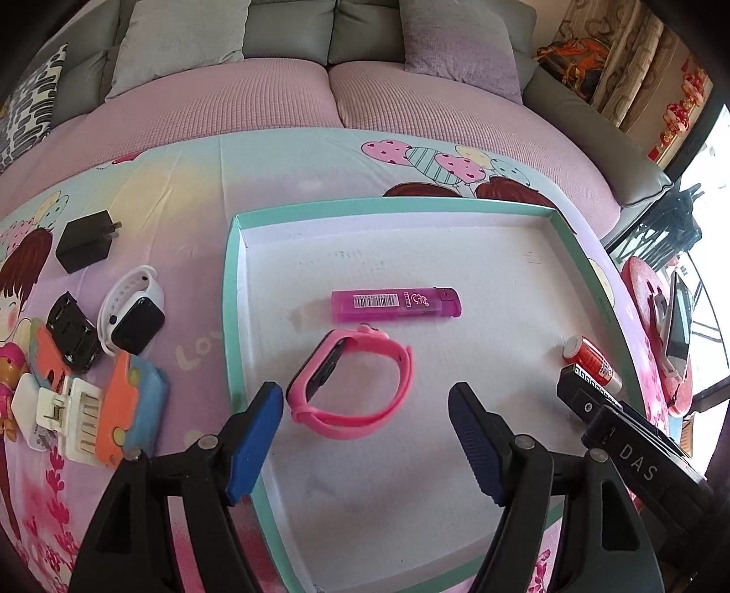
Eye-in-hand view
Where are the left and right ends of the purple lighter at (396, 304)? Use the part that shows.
(331, 307) and (461, 301)
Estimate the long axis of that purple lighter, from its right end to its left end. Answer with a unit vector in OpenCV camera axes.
(-0.98, 0.04, -0.19)
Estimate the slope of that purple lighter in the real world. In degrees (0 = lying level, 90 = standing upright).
0°
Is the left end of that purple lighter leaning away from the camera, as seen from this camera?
nope
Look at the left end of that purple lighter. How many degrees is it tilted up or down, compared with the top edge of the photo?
2° down
